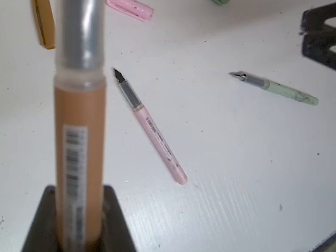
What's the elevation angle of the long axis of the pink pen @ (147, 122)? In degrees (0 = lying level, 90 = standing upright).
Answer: 1°
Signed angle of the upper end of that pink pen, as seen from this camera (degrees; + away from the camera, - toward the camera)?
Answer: -15
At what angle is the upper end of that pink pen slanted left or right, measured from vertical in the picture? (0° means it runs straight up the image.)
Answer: left by 32°
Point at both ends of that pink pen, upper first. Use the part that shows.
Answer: (114, 69) and (184, 184)
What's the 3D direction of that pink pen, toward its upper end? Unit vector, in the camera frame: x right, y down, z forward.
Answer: (-0.51, -0.81, -0.30)
